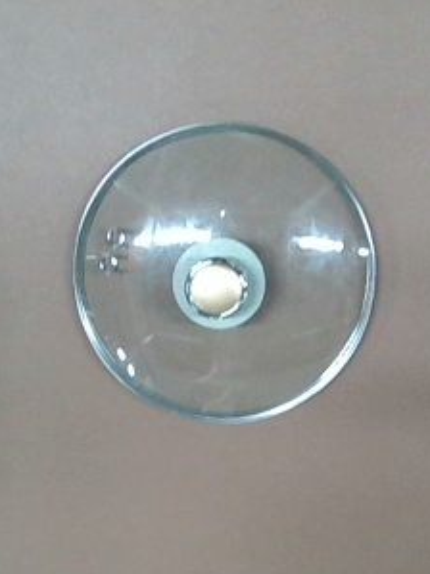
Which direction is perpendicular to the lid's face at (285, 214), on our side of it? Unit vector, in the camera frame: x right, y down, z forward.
[-0.07, 0.14, -0.99]
